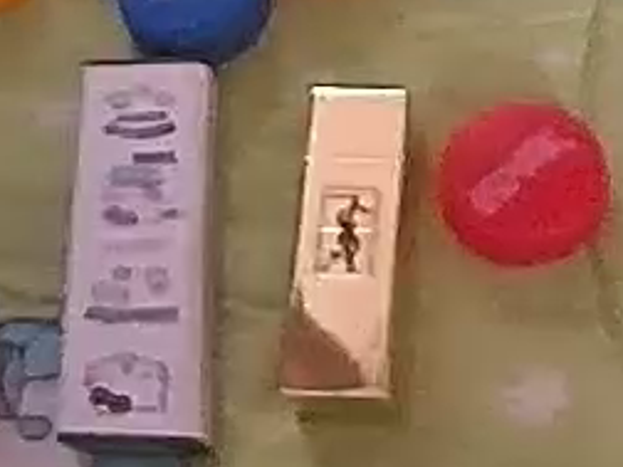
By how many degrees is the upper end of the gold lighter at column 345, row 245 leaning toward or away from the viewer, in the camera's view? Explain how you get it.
Ends: upper column 357, row 86; lower column 334, row 404
Axis, lower to upper (right, down, forward): [0.09, -0.96, 0.27]
Result: 16 degrees away
